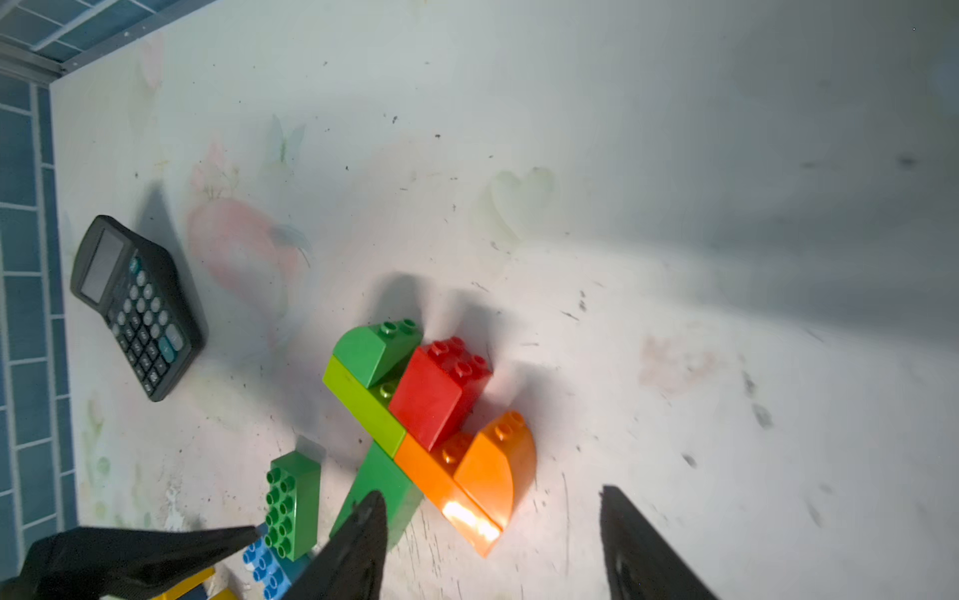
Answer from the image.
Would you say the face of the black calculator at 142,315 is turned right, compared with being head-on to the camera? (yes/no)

No.

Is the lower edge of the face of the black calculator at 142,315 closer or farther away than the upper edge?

Farther away.

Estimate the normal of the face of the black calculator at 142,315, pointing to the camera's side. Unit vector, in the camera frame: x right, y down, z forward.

x=-0.37, y=0.15, z=-0.92

